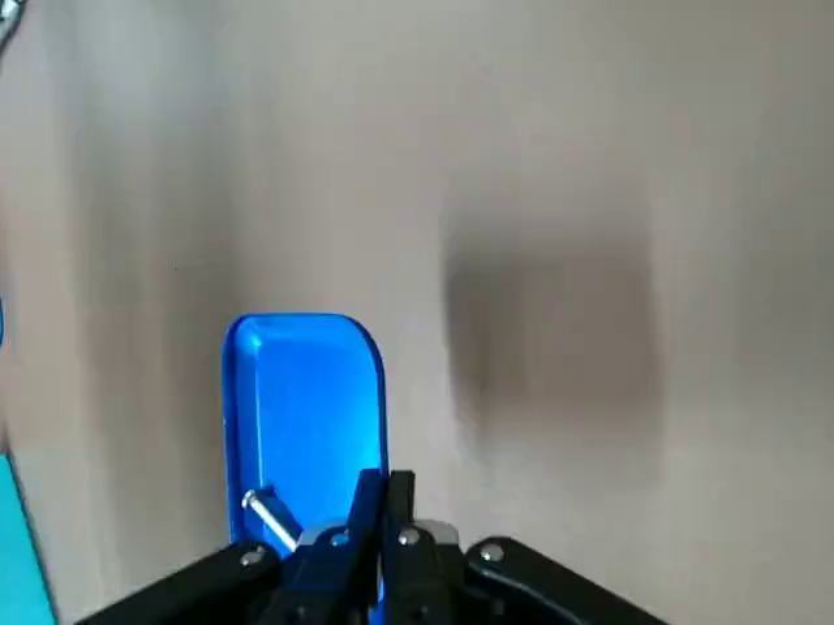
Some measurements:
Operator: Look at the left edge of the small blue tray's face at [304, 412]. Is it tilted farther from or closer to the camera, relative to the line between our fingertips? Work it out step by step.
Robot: Normal (right, down, forward): [-0.39, 0.08, -0.92]
Line between the fingertips: [1.00, -0.01, -0.01]
Result: Farther
